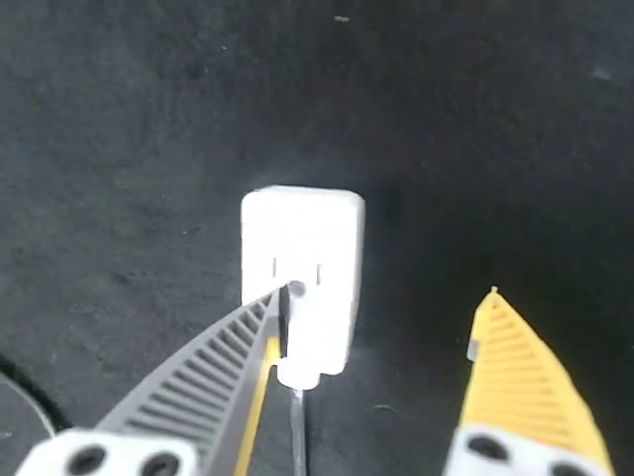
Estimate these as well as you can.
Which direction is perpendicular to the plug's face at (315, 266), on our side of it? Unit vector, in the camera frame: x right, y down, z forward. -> x=-0.14, y=0.24, z=-0.96
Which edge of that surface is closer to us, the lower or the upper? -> the upper edge
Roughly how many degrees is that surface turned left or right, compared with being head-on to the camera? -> 9 degrees left
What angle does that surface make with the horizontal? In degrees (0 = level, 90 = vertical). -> 4 degrees
